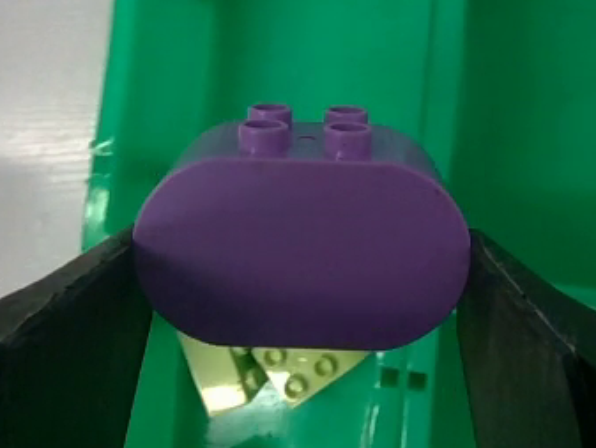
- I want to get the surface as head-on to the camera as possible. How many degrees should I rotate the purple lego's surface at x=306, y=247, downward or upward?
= Turn it 23° up
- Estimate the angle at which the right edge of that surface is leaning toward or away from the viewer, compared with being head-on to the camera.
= 3° toward
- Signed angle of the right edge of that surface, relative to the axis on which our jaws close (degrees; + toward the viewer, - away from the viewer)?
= 0
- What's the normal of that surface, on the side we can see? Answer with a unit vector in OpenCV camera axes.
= (-0.05, 0.36, -0.93)
